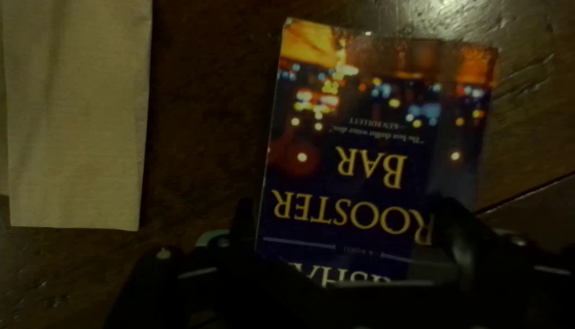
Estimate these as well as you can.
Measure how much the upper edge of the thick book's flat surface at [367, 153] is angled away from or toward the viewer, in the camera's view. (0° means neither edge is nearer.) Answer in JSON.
{"direction": "toward", "degrees": 1}
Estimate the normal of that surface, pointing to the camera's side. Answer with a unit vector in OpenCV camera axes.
[-0.06, 0.05, -1.00]
